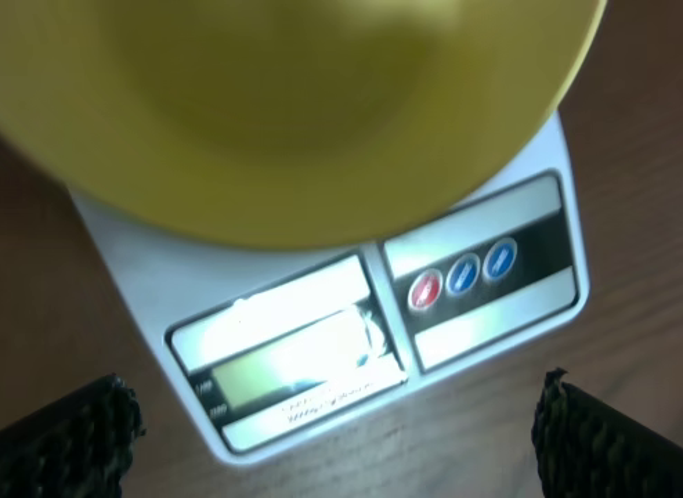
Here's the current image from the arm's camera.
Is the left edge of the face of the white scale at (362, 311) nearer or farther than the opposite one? Nearer
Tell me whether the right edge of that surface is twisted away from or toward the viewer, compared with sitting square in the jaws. Away
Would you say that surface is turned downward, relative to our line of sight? Yep
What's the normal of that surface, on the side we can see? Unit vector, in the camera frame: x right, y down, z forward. (0.22, 0.27, -0.94)
